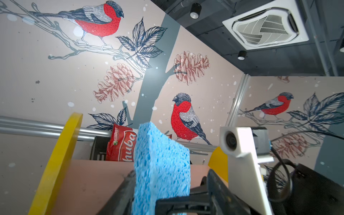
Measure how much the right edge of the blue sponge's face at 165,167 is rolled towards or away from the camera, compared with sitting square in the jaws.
27 deg away from the camera
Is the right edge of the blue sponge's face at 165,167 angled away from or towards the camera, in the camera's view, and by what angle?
25 deg away from the camera
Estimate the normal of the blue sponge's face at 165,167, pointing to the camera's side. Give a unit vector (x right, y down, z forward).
[0.46, -0.28, -0.84]
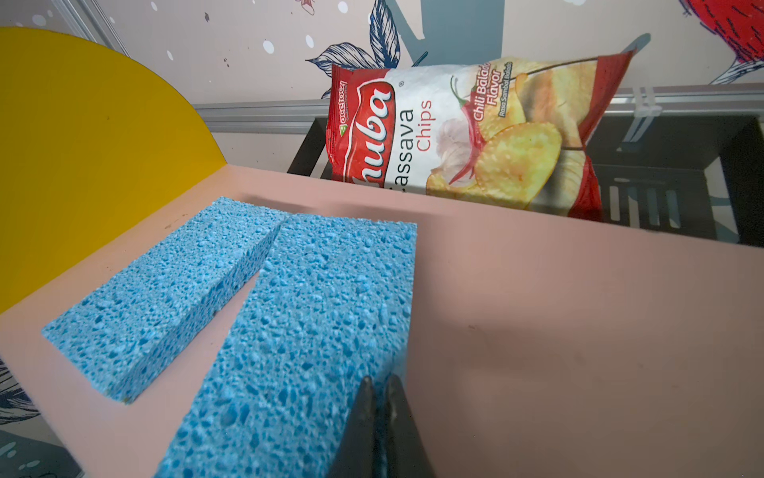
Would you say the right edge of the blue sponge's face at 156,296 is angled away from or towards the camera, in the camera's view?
towards the camera
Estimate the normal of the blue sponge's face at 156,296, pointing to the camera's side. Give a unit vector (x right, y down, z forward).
[-0.14, -0.72, -0.68]
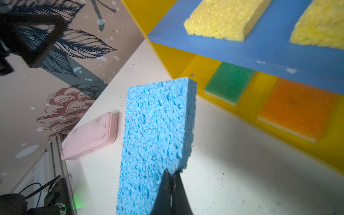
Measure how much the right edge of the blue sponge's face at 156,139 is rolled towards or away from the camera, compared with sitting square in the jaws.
36 deg towards the camera
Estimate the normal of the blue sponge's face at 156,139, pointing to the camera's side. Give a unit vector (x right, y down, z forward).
[-0.57, -0.14, -0.81]
